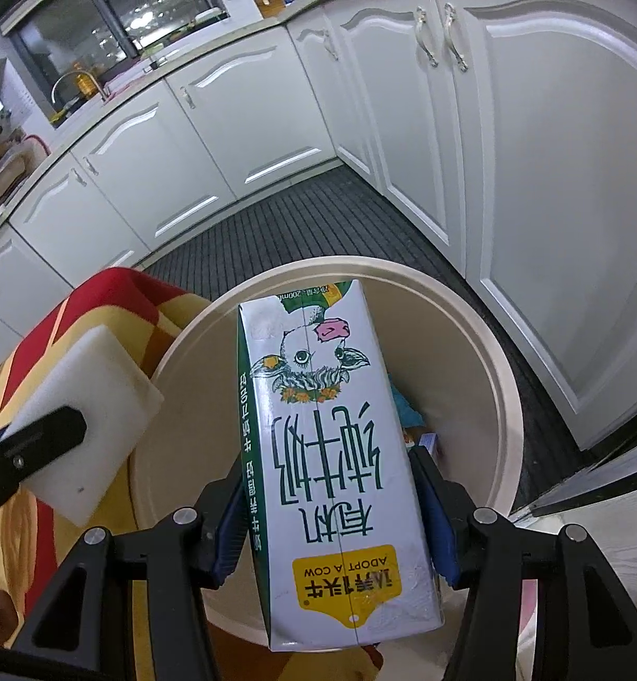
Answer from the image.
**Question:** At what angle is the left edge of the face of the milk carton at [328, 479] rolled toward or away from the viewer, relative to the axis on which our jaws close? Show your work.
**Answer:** Normal (right, down, forward): x=-0.11, y=-0.54, z=-0.83
Line between the fingertips: x=1.00, y=0.00, z=-0.03
Result: 5 degrees away

